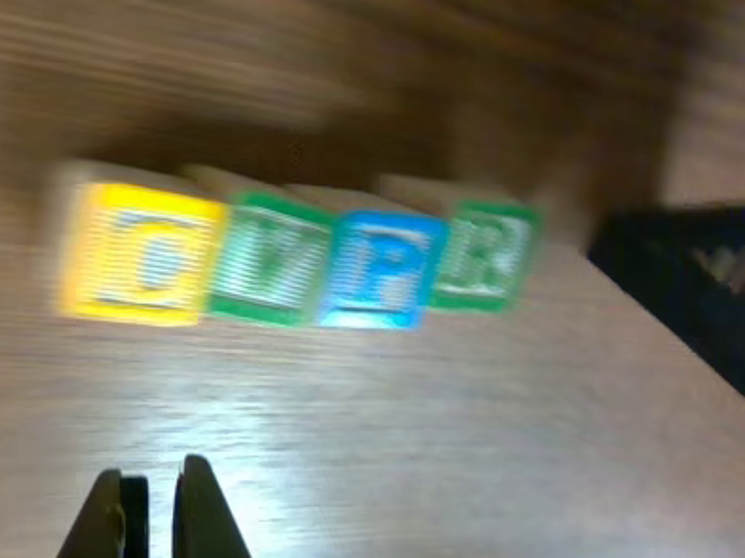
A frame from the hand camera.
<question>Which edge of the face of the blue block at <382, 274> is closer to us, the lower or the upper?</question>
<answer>the upper edge</answer>
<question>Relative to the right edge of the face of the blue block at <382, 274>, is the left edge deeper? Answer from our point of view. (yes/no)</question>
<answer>no</answer>
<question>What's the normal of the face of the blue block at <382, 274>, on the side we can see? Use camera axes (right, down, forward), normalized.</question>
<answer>[0.58, 0.35, -0.74]</answer>
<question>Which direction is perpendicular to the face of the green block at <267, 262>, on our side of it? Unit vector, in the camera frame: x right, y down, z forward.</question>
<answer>[0.58, 0.36, -0.73]</answer>
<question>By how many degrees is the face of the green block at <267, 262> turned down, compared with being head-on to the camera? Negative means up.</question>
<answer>22</answer>
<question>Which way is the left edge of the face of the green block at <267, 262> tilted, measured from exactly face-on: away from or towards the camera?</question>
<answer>towards the camera</answer>
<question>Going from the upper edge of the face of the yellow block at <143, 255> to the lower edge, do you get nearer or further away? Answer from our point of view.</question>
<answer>further away</answer>
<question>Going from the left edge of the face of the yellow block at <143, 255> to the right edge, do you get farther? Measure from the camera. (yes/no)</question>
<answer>yes</answer>
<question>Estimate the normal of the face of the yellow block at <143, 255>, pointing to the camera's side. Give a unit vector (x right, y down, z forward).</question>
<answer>[0.54, 0.37, -0.75]</answer>
